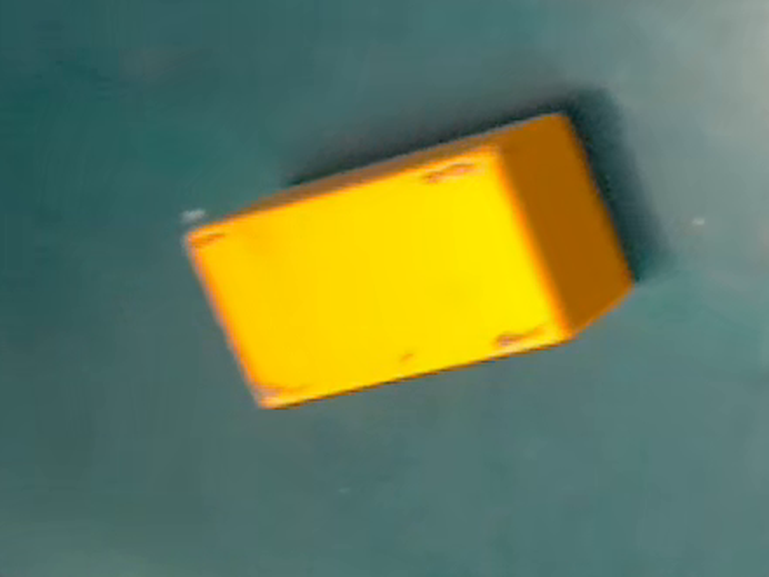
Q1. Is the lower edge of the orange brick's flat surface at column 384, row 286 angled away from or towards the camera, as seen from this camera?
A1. away from the camera

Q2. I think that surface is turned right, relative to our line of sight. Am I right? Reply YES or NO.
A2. NO

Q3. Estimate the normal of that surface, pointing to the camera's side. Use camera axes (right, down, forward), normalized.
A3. [-0.71, 0.41, -0.58]

